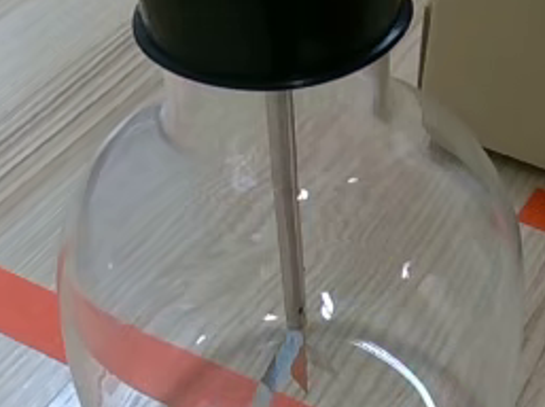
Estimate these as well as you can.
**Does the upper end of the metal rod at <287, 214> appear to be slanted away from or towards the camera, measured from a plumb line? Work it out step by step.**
Ends: upper <278, 91>; lower <296, 330>
Axis, lower to upper (right, down, forward): x=-0.07, y=-0.94, z=-0.33
Up: x=-0.05, y=-0.77, z=-0.64
Result: Away from the camera.

